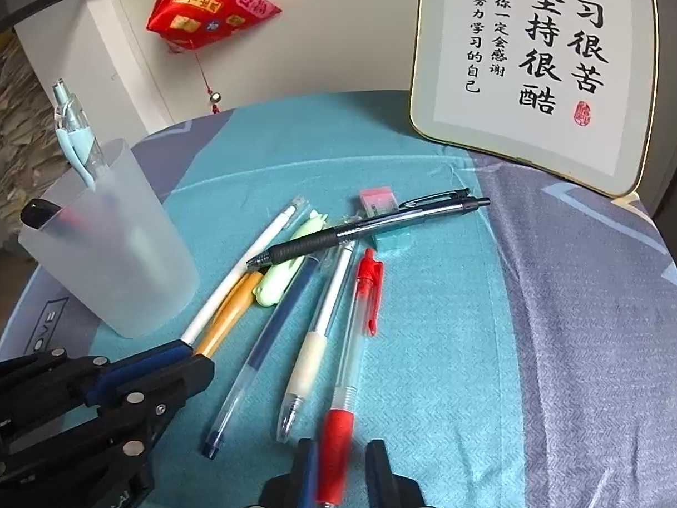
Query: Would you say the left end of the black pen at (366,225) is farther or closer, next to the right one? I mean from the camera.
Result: Closer
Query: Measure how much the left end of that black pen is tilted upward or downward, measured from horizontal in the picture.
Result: 16 degrees down
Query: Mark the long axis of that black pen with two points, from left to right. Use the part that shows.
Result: (247,266) and (488,195)
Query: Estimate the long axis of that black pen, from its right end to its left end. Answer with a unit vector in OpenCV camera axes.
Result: [-0.94, 0.32, -0.14]
